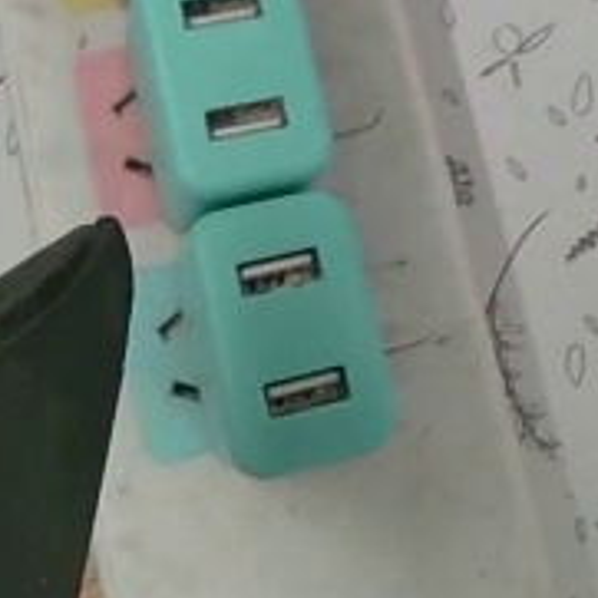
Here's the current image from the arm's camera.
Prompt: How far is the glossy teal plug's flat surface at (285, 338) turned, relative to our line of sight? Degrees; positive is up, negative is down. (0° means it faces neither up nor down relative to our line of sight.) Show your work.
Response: Normal (right, down, forward): [0.08, -0.07, -0.99]
Result: 2

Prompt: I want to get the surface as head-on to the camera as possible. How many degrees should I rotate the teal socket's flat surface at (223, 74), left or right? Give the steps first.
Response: Normal (right, down, forward): [0.11, -0.05, -0.99]
Result: turn it left by 3 degrees

